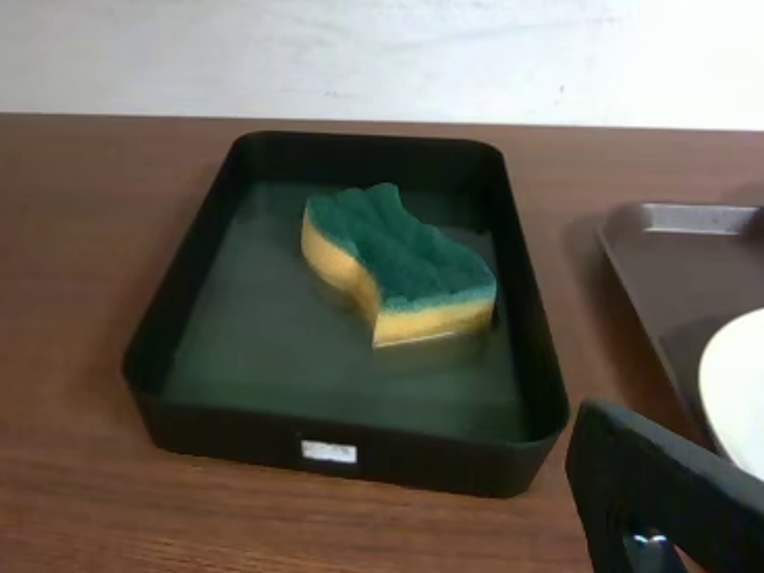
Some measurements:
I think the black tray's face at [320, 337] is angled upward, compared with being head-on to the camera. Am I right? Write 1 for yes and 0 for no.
1

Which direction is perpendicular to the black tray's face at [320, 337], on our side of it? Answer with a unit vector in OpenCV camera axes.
(0.07, -0.79, -0.60)

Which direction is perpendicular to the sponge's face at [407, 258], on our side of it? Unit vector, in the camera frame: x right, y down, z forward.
(0.07, -0.78, -0.62)

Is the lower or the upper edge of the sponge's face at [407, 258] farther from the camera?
The upper edge

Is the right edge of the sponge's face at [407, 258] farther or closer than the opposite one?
Farther

